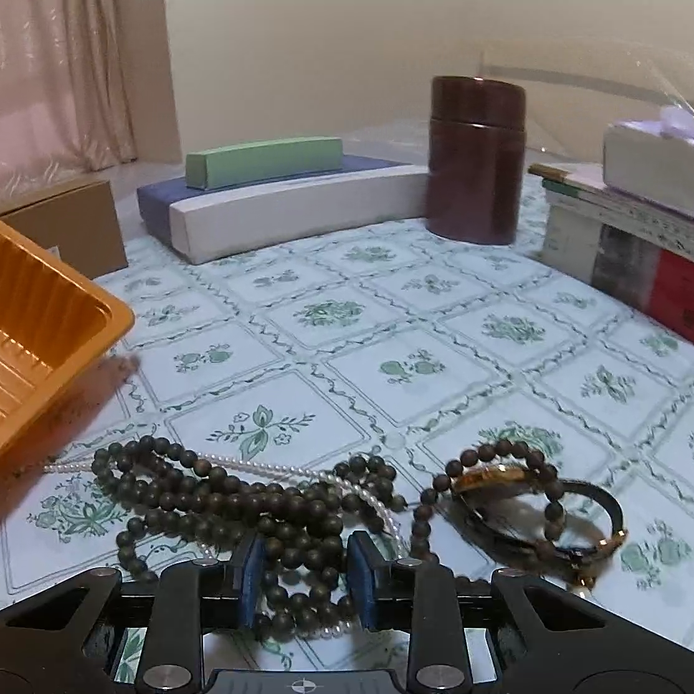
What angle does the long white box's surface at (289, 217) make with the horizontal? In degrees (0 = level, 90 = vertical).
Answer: 82 degrees
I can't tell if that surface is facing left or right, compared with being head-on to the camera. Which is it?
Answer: Right
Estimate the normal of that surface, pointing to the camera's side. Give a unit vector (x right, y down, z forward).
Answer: x=0.54, y=0.30, z=-0.78
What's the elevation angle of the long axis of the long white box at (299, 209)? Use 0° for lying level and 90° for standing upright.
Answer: 1 degree
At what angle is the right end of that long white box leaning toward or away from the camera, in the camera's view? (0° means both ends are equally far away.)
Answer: Away by 29 degrees
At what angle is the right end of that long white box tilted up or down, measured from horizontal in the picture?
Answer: Up by 11 degrees
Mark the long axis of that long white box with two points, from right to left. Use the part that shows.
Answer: (430, 189) and (171, 240)
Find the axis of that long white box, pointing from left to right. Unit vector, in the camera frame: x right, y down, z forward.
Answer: x=0.84, y=-0.29, z=0.46
